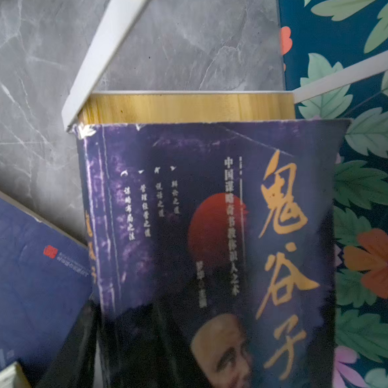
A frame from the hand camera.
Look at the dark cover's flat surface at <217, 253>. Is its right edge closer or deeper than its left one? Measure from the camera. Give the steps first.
Normal (right, down, forward): (0.62, 0.09, -0.78)
Result: deeper

